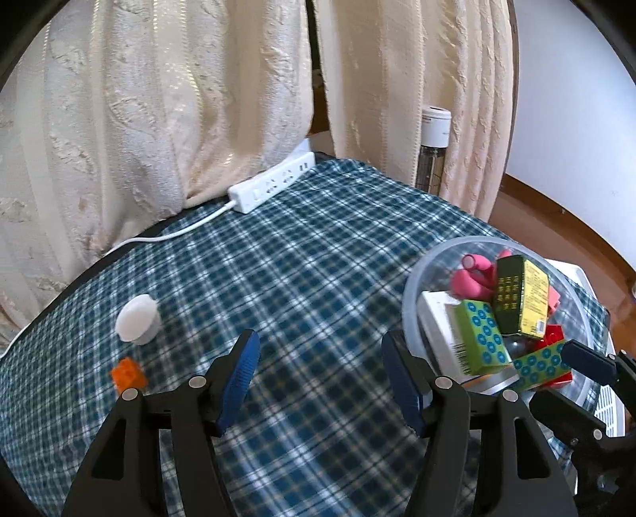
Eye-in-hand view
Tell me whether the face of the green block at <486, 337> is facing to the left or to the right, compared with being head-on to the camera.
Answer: Right
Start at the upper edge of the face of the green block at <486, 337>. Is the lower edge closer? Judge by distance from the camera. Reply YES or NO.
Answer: YES
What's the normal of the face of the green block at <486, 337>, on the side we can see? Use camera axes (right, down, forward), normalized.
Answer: (0.10, -0.73, -0.68)
